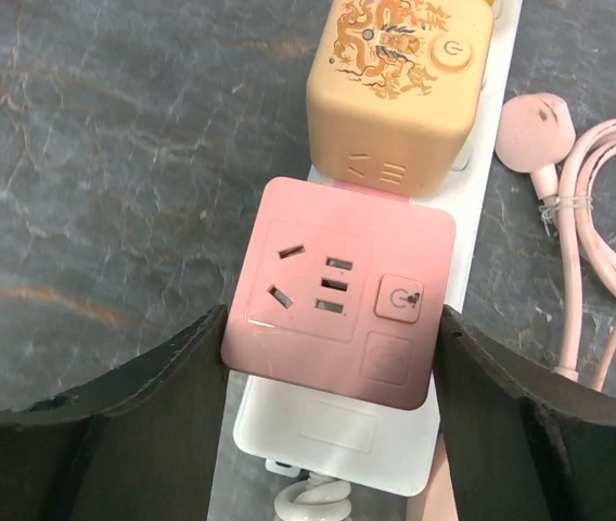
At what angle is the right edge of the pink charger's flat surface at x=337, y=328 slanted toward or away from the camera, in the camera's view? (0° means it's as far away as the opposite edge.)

0 deg

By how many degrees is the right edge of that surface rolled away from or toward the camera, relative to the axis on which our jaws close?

0 deg

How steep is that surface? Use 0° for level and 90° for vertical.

2 deg

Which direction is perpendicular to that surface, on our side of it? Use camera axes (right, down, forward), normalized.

(-0.06, -0.24, -0.97)

